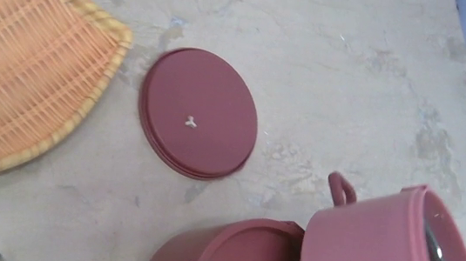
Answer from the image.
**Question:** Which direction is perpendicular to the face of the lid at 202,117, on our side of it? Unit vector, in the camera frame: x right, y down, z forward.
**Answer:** x=0.62, y=-0.31, z=-0.72

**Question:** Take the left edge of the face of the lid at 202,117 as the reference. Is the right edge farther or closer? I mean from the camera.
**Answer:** Farther

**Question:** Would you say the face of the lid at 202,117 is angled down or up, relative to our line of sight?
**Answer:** Up

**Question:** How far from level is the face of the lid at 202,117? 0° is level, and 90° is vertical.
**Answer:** 1 degree

